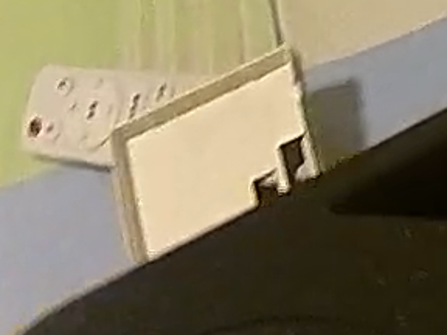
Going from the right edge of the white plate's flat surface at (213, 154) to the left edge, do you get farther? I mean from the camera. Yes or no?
Yes
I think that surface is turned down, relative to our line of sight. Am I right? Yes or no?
No
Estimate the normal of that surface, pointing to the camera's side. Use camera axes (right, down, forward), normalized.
x=-0.57, y=-0.30, z=-0.76
